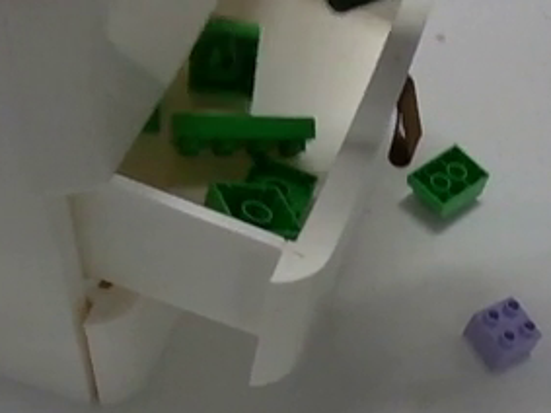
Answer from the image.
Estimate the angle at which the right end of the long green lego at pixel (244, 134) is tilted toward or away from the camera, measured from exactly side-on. Away by 8°.
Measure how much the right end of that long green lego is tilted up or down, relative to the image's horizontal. Down by 3°.
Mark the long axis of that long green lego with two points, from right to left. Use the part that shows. (316, 137) and (171, 130)
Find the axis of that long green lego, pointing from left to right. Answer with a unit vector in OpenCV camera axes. x=0.98, y=0.00, z=0.18
